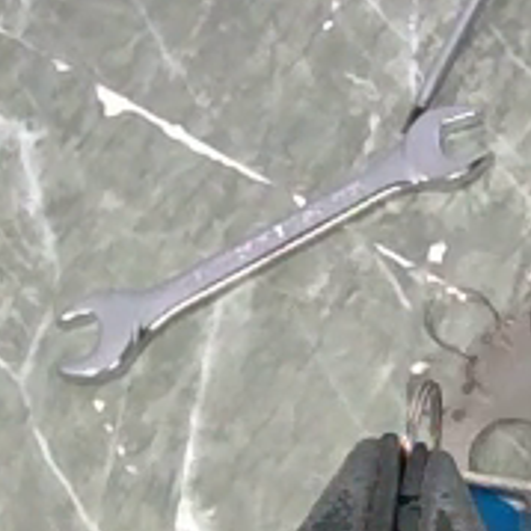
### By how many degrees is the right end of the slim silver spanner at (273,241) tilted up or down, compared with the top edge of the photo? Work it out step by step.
Ends: right (485,125); left (54,362)
Result: up by 29°

